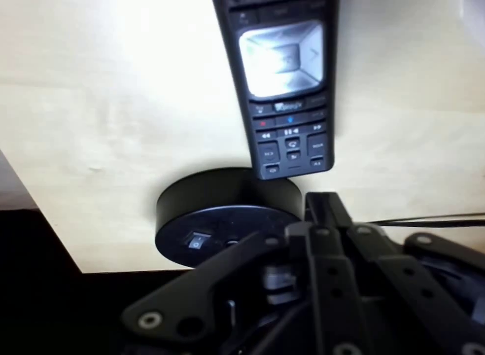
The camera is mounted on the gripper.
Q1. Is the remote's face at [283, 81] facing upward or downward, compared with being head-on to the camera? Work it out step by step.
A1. Normal (right, down, forward): [0.08, 0.83, -0.56]
Result: Downward.

